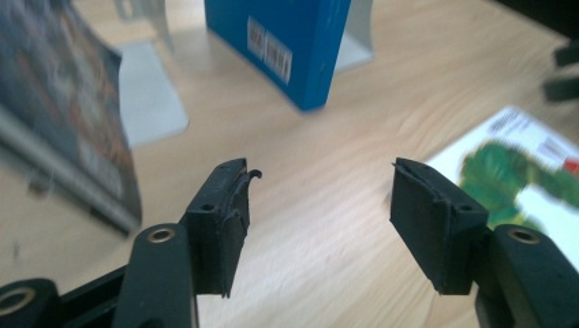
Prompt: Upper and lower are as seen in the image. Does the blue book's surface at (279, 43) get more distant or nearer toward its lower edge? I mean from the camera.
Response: more distant

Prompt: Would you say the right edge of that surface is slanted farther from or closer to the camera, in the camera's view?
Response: closer

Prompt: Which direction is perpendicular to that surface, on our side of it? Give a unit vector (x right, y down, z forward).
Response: [-0.77, 0.48, -0.42]

